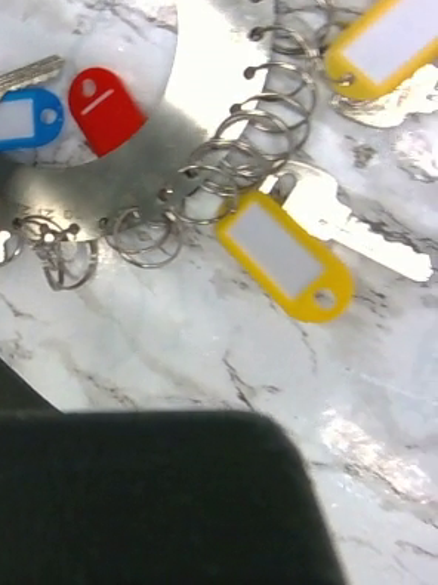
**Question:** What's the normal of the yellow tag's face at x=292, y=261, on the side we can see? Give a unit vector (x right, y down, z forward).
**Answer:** (-0.51, 0.04, -0.86)

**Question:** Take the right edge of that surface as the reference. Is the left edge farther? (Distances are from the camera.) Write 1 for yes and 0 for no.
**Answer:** 1

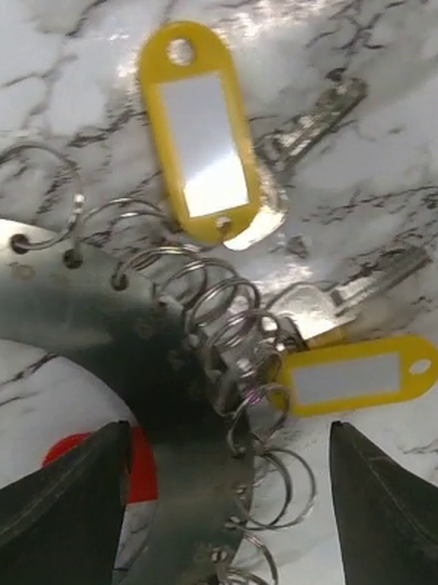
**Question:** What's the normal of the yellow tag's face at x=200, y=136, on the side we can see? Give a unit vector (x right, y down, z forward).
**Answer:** (0.19, 0.13, -0.97)

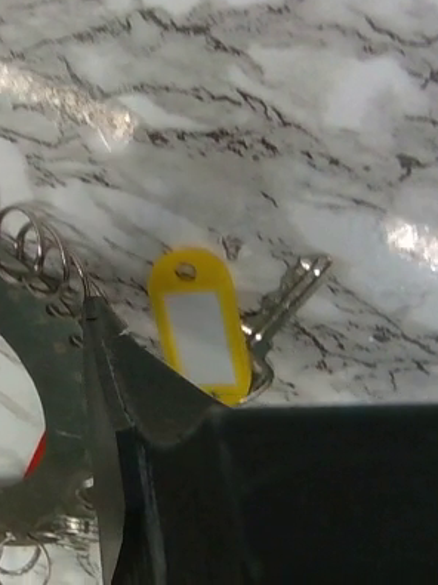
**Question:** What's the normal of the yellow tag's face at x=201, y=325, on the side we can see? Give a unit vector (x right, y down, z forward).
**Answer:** (-0.09, 0.46, -0.88)

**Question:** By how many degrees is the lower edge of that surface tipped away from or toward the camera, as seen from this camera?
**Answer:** 31 deg away.

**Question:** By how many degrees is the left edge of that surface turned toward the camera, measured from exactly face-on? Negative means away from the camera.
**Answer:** -8

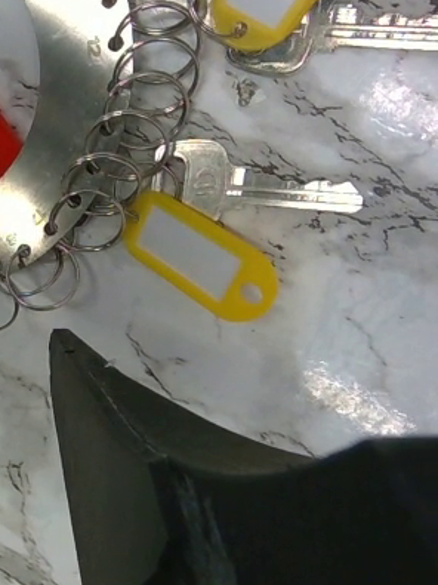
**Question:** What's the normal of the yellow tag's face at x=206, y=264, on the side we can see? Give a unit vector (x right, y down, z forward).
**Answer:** (-0.45, 0.20, -0.87)

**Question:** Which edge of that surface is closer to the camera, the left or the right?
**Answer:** Right.

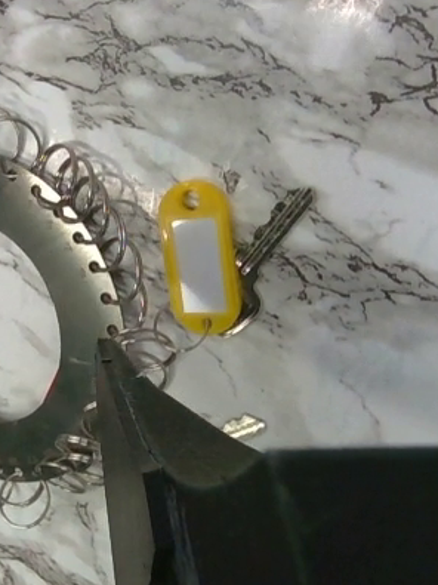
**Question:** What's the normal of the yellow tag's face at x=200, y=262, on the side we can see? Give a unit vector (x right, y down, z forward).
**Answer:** (-0.23, 0.26, -0.94)

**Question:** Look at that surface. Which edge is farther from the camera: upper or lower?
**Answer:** Lower.

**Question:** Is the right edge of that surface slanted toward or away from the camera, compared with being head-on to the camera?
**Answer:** Toward.

